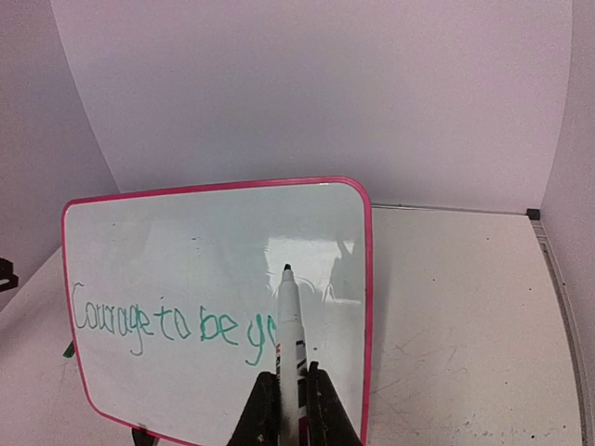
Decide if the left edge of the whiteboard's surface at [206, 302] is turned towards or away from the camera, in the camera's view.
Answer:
away
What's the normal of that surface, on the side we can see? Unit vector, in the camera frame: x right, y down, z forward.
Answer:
(-0.21, 0.00, -0.98)
